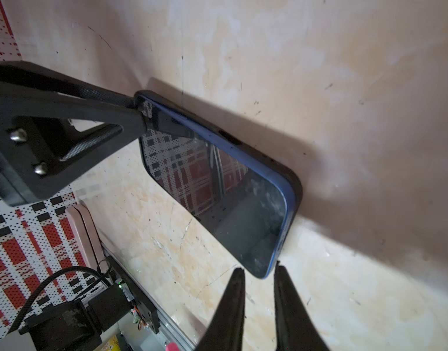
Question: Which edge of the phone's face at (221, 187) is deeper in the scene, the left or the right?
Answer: The left edge

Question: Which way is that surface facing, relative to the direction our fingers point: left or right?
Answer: Left

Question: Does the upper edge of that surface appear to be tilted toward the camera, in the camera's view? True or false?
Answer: True

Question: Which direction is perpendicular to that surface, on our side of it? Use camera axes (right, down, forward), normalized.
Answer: (-0.71, 0.36, -0.60)

